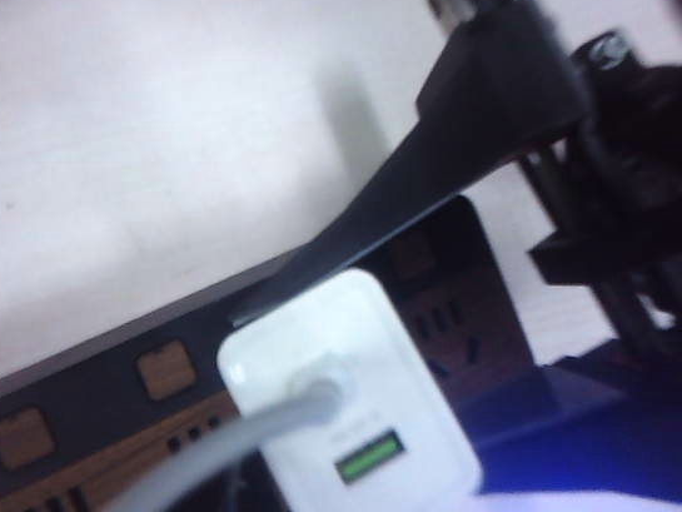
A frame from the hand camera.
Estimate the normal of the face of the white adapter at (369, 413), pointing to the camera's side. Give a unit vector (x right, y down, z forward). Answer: x=0.15, y=-0.03, z=-0.99
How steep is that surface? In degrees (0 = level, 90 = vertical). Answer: 11°.
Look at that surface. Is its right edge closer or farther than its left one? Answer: Farther.
